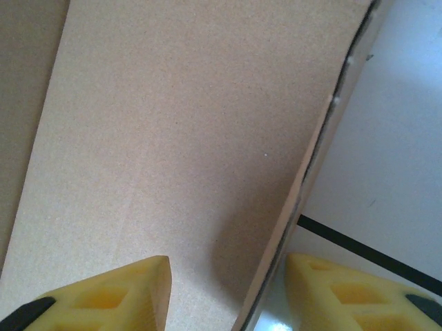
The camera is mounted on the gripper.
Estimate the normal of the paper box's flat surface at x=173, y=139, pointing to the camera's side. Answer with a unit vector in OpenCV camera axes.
[-0.46, -0.04, -0.89]

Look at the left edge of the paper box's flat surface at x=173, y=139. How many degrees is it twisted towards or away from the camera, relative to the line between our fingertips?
26 degrees away from the camera

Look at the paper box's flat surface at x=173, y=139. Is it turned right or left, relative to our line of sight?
Left

